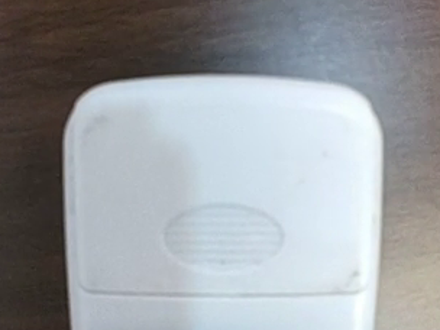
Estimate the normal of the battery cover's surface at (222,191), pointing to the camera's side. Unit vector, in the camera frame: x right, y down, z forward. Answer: (0.00, 0.03, -1.00)
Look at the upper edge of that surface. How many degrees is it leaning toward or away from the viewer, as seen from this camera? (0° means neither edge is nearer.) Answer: Toward by 5 deg.
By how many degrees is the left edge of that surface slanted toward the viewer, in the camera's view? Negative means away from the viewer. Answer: 0
